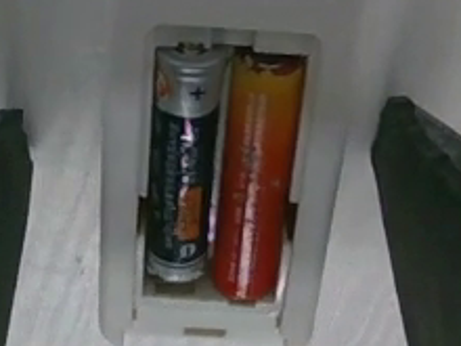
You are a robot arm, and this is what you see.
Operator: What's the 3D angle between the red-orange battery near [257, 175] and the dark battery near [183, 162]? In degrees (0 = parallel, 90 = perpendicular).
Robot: 3 deg
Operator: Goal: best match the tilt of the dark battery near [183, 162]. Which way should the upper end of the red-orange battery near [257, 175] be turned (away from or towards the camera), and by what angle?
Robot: turn it towards the camera by 3 deg
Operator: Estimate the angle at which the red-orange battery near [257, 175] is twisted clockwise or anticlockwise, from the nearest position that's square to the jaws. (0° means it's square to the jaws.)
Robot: clockwise by 4 deg
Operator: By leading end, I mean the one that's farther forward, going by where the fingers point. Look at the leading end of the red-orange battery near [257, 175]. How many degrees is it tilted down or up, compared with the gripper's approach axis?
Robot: up by 65 deg
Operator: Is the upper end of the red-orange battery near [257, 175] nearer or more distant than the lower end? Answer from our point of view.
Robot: nearer
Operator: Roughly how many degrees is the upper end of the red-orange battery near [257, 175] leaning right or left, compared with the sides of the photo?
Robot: right by 6 deg
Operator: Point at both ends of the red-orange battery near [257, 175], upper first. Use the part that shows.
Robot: [270, 54] and [244, 302]
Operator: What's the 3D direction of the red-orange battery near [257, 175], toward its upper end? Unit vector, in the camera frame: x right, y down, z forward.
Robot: [0.08, -0.81, -0.58]
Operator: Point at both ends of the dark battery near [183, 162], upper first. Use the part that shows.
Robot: [190, 46] and [175, 282]
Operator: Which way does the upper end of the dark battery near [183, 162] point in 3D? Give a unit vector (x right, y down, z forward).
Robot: [0.08, -0.79, -0.61]
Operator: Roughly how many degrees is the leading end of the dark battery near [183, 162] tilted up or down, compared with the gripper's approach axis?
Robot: up by 68 deg
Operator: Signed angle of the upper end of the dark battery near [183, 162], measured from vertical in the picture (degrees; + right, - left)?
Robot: 4
